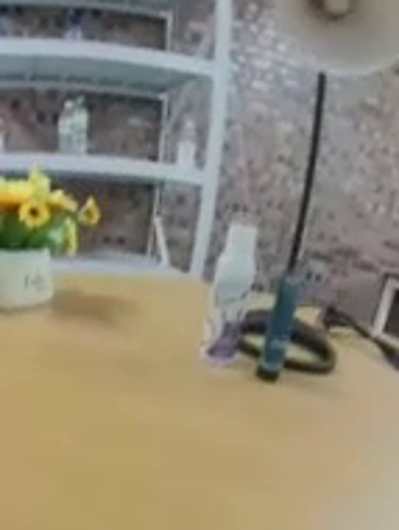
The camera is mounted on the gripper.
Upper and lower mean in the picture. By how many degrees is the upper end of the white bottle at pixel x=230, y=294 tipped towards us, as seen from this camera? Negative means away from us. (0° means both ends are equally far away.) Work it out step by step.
Ends: upper x=243, y=223; lower x=215, y=362
Axis, lower to upper (right, down, forward): [0.17, -0.99, -0.03]
Result: 5
